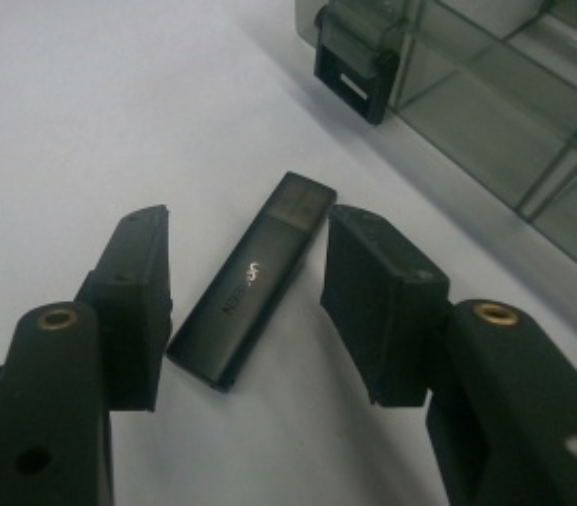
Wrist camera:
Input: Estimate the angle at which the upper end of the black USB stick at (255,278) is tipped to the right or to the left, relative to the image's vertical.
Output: 33 deg right
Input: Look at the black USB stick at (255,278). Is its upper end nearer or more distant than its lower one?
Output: more distant
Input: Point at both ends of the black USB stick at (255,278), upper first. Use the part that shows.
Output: (317,180) and (192,375)
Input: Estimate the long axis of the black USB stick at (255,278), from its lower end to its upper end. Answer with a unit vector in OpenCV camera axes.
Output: (0.48, -0.78, 0.39)
